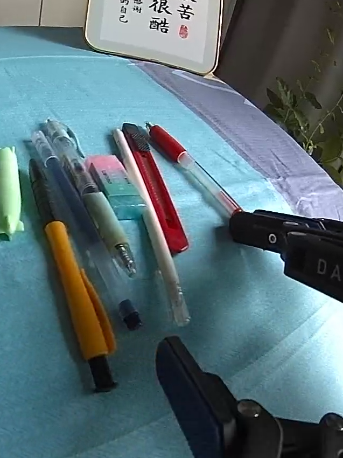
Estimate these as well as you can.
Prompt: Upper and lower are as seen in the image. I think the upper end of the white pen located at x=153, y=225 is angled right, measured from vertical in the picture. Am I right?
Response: no

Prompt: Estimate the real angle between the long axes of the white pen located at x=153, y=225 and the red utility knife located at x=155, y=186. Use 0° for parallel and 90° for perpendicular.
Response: 2°

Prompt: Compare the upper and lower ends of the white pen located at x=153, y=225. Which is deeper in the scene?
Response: upper

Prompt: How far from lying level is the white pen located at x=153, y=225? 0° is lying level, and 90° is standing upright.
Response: 0°

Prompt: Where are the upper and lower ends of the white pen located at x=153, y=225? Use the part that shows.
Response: x=116, y=128 and x=183, y=325

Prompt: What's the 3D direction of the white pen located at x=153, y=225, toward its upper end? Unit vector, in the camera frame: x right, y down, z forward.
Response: x=-0.28, y=-0.74, z=0.61

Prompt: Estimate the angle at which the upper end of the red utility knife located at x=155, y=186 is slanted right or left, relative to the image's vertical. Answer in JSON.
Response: {"direction": "left", "degrees": 21}

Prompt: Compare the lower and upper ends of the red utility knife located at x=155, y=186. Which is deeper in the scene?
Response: upper

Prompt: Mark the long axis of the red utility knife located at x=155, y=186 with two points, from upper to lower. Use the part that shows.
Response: x=129, y=121 and x=179, y=252

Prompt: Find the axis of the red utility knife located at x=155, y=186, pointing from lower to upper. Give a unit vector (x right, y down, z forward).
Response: x=-0.27, y=-0.76, z=0.59

